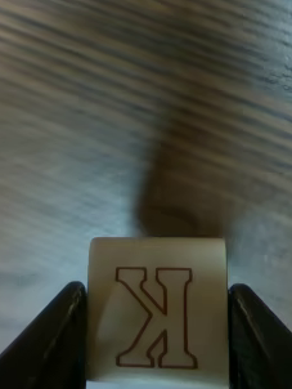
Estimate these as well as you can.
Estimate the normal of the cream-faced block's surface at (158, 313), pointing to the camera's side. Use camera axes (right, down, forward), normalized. [-0.07, -0.33, -0.94]
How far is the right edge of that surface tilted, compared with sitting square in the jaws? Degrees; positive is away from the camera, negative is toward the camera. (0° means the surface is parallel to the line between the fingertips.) -3
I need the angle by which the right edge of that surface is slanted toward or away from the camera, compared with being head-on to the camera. 2 degrees toward
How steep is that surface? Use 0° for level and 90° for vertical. 41 degrees
